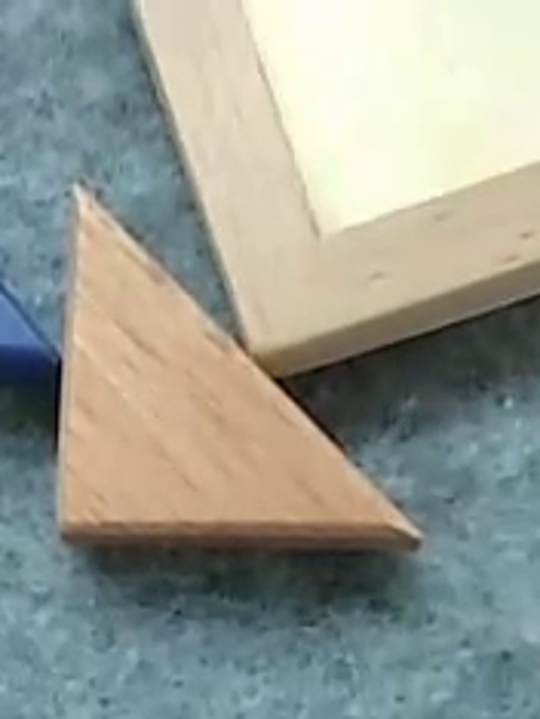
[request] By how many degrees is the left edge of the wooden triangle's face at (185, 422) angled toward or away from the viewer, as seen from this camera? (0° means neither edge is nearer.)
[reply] away by 7°
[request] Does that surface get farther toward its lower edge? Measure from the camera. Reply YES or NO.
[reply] NO
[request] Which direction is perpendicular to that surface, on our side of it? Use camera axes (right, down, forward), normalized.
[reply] (-0.05, -0.32, -0.94)
